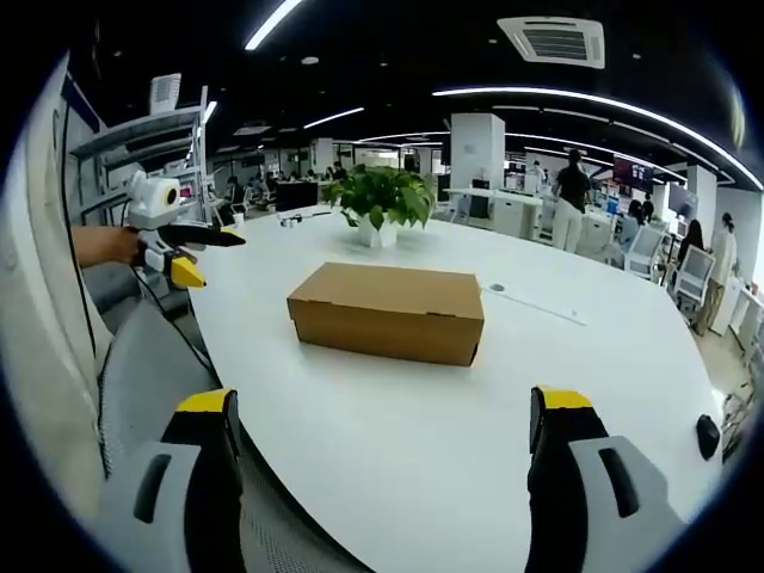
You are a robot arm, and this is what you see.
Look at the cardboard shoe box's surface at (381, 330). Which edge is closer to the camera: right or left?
Right
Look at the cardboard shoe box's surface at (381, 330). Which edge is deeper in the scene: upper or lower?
Lower
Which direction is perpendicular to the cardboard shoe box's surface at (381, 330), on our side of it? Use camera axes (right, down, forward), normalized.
(-0.23, 0.47, -0.85)
